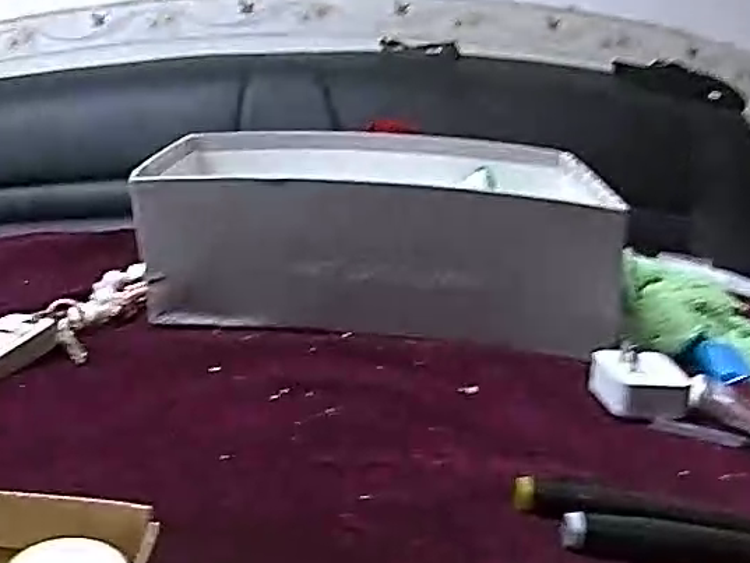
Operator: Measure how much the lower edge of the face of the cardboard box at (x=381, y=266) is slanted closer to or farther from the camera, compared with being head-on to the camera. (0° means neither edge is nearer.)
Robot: Farther from the camera by 19 degrees.
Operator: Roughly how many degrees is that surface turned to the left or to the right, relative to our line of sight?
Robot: To the left by 1 degree.
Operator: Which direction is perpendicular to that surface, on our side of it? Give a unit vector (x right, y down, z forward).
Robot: (-0.03, 0.35, -0.94)
